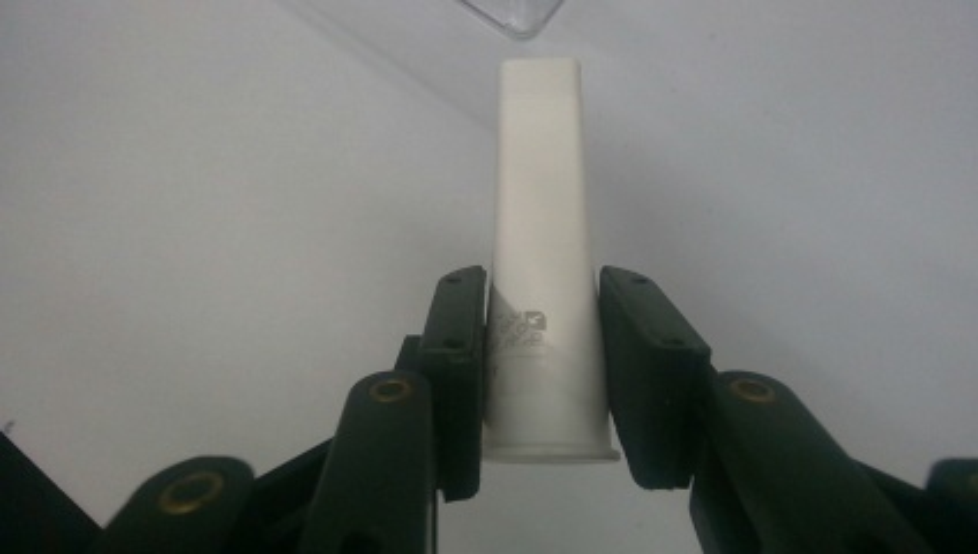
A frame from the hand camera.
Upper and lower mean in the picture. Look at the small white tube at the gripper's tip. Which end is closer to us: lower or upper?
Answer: Lower
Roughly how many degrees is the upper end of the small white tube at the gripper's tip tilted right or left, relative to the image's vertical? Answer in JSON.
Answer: {"direction": "left", "degrees": 2}
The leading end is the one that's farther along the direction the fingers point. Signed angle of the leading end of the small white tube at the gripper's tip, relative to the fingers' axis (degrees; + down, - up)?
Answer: -46
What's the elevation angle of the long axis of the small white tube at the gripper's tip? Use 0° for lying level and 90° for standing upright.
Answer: 17°
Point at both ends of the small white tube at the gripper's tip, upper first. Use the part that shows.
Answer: <534, 59> and <550, 461>
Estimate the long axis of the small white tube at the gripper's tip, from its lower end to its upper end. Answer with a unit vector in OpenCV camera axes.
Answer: [0.01, -0.90, 0.45]
